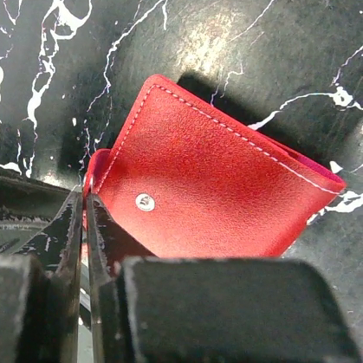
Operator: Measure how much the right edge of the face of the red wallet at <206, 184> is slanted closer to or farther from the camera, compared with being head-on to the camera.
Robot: Closer by 16°.
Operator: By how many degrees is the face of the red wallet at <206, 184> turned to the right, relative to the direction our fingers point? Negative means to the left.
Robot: -36
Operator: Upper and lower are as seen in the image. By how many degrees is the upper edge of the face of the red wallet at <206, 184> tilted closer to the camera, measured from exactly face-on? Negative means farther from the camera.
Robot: 23
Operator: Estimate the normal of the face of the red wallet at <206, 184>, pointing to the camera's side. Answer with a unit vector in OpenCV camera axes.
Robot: [-0.31, 0.37, -0.88]
